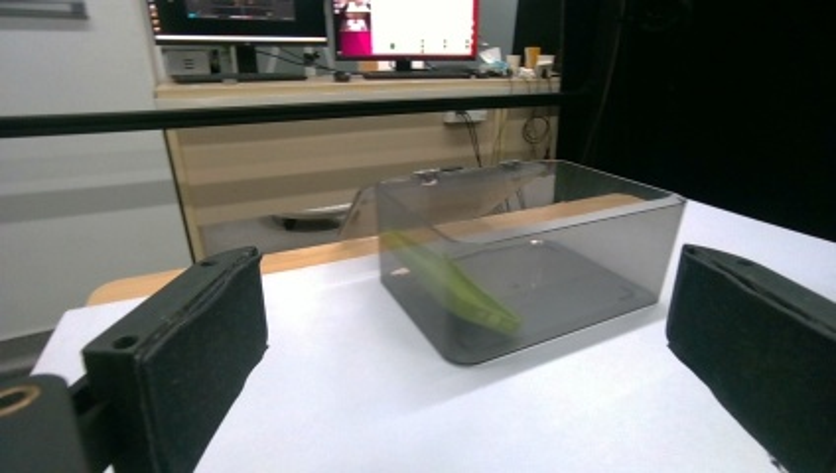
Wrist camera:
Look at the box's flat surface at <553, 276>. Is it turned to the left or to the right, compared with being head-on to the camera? Right
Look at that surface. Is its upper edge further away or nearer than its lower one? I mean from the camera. Nearer
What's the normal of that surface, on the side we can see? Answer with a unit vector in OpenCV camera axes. (0.41, 0.37, -0.83)
